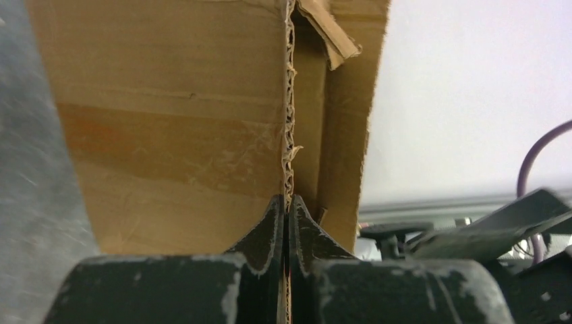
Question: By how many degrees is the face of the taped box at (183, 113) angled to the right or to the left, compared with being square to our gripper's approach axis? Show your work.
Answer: Normal (right, down, forward): x=-0.26, y=0.35, z=-0.90
Fingers: x=0.00, y=-0.77, z=0.64
Result: 16 deg to the left

